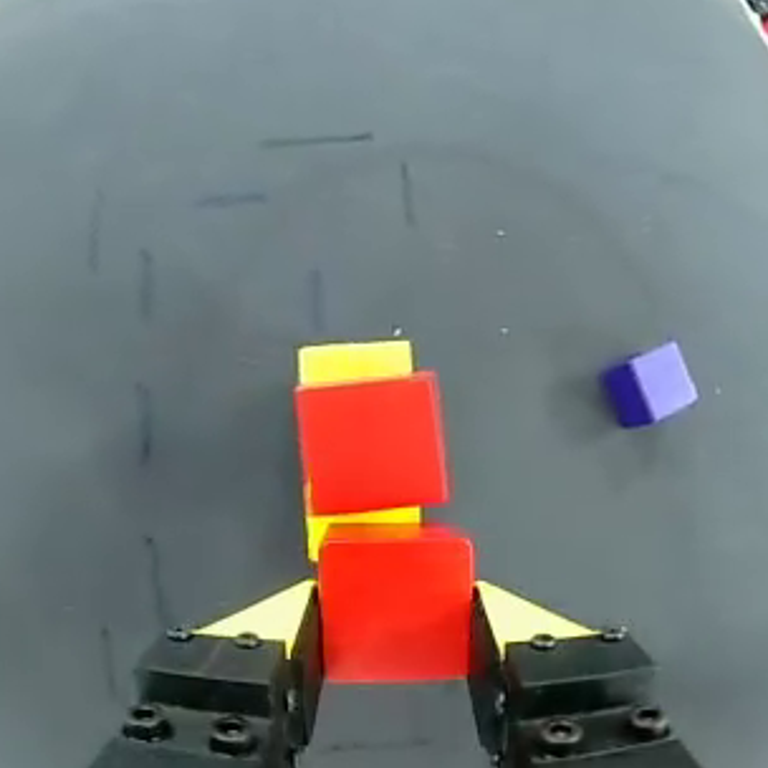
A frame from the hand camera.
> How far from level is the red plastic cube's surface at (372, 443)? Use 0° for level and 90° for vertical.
1 degree
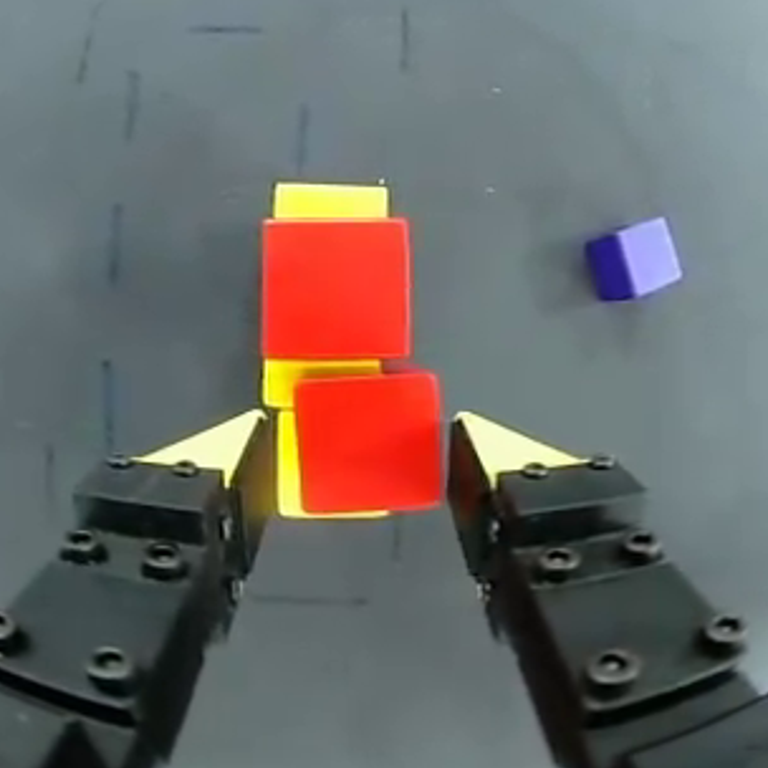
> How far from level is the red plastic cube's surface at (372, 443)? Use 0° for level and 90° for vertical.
4 degrees
